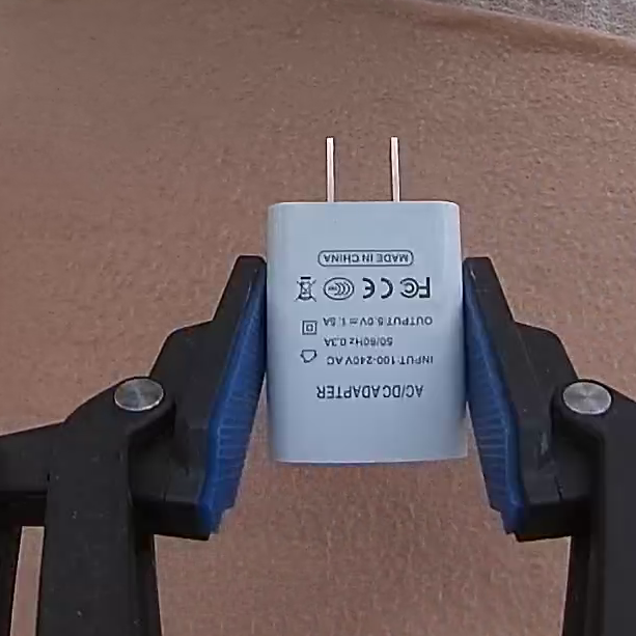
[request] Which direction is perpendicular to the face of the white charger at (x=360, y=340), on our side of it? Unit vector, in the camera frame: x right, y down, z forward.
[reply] (-0.04, -0.05, -1.00)
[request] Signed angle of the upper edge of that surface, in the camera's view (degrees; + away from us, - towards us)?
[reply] 1
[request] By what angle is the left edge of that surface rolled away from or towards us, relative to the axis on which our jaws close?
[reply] 1° towards
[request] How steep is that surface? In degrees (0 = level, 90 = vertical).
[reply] 11°
